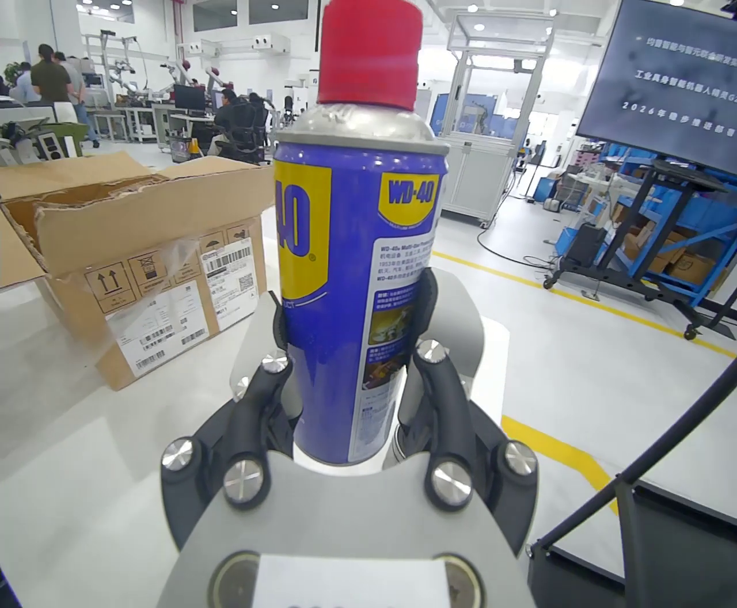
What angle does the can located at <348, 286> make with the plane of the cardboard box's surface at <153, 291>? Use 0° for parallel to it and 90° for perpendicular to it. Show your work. Ends: upper <348, 103>; lower <346, 465>
Axis, lower to upper (right, down, forward): [0.04, -0.89, -0.46]
Other normal: [0.83, 0.42, -0.35]
Result: 11°
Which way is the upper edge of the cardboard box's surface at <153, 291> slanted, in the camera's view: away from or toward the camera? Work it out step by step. Normal (right, down, forward): [0.83, 0.42, -0.35]
Result: toward
